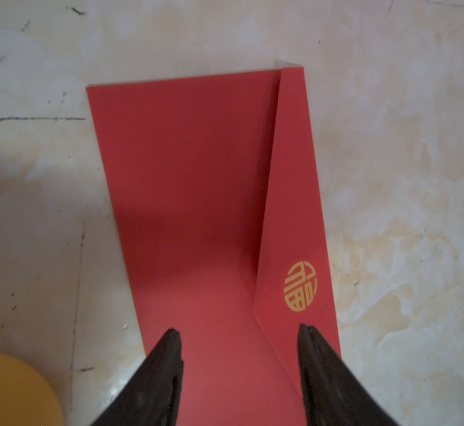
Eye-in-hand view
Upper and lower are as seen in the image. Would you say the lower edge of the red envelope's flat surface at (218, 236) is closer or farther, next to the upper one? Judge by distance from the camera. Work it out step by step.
Normal (right, down, forward): [0.21, 0.09, -0.97]
Result: Farther
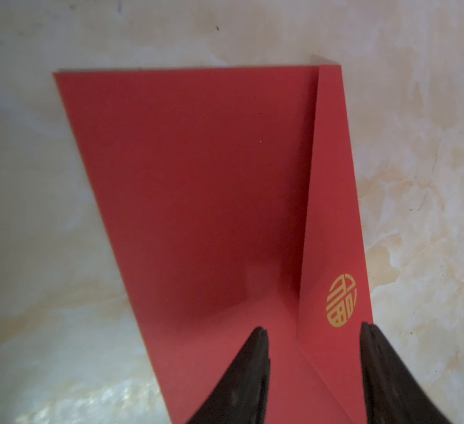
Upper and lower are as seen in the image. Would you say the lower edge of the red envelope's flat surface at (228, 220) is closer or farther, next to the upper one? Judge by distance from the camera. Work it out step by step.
Normal (right, down, forward): [0.11, 0.12, -0.99]
Result: Farther
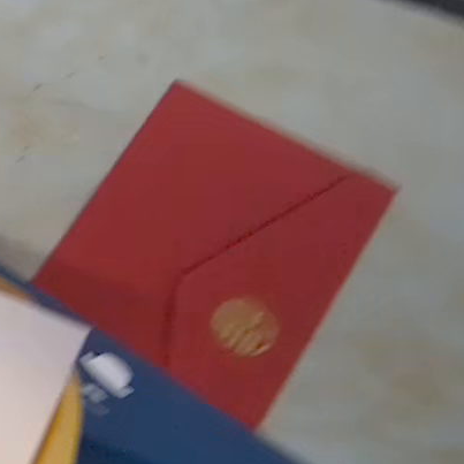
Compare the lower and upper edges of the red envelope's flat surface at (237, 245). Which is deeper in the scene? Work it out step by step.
Normal (right, down, forward): [0.36, -0.44, -0.82]
Result: Upper
